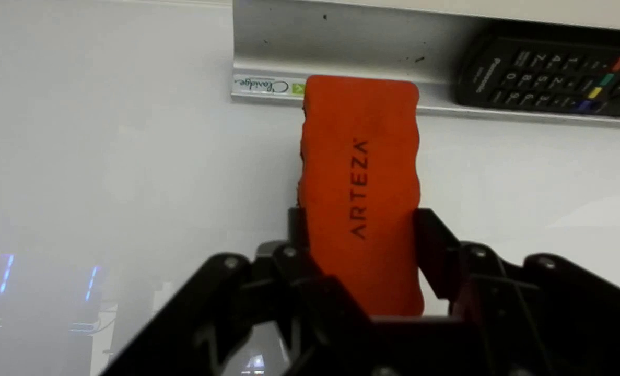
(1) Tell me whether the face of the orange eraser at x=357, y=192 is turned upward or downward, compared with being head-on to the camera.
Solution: upward
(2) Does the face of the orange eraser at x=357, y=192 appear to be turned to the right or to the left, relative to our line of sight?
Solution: to the right
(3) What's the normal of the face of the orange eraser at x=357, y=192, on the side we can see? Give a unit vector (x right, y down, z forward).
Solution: (0.11, -0.24, -0.96)
